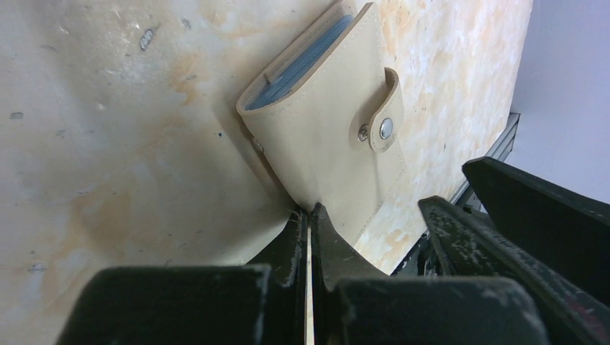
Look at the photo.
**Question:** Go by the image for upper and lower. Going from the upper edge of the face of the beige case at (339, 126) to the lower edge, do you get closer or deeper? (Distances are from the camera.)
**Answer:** deeper

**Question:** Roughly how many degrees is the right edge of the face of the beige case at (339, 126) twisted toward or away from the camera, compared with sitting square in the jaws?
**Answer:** away from the camera by 49 deg

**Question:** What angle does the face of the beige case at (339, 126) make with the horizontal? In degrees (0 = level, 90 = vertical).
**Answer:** 5 deg

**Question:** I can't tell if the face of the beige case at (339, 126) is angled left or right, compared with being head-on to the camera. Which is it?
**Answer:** right

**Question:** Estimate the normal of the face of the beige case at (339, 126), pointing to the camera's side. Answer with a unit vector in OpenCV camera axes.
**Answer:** (0.75, 0.33, -0.58)

